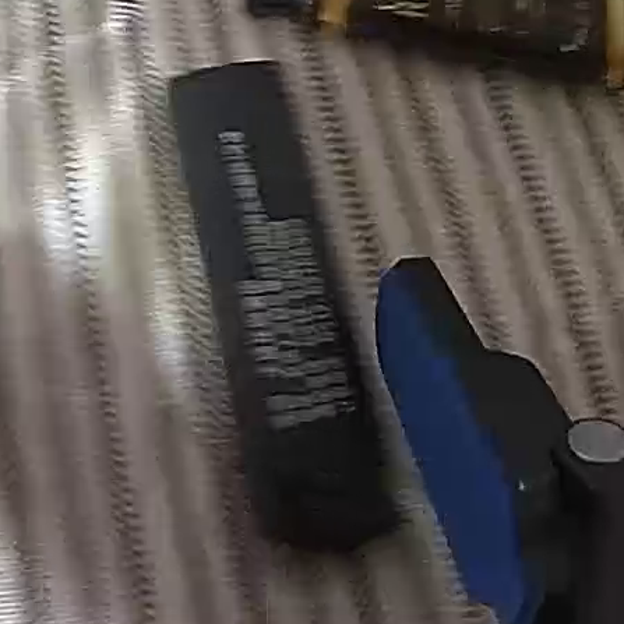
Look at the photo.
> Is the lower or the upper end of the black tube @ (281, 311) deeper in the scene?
upper
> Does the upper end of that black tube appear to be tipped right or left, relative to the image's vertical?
left
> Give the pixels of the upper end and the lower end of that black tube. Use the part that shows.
(229, 62) and (328, 558)
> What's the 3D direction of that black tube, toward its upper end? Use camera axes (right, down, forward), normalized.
x=-0.21, y=-0.95, z=0.23
